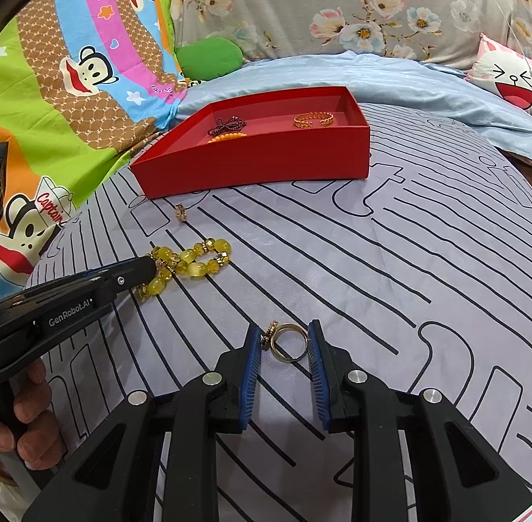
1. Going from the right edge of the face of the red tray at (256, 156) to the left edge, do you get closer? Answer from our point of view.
No.
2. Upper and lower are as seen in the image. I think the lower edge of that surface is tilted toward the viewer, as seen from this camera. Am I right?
No.
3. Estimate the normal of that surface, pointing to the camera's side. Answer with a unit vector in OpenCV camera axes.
x=-0.15, y=0.78, z=-0.60
